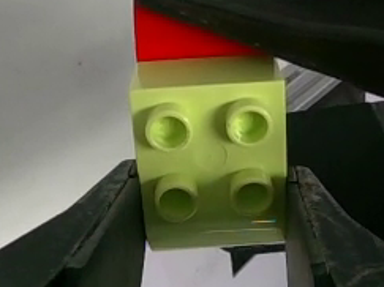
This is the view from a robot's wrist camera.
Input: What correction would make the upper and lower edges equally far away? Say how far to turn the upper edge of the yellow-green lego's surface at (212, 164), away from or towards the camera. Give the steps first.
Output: Normal (right, down, forward): (-0.02, 0.43, -0.90)
Result: turn it away from the camera by 27 degrees
